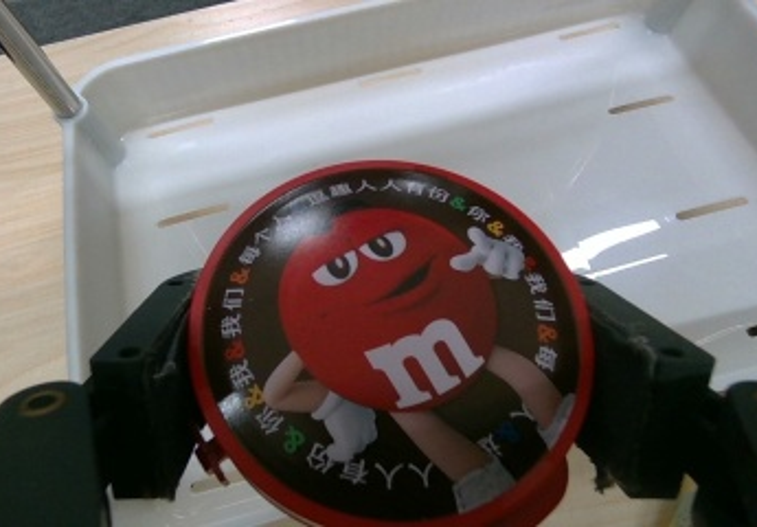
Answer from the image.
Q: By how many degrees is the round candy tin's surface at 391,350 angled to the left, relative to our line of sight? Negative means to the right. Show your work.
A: Normal (right, down, forward): (0.08, -0.49, -0.87)
Result: -6
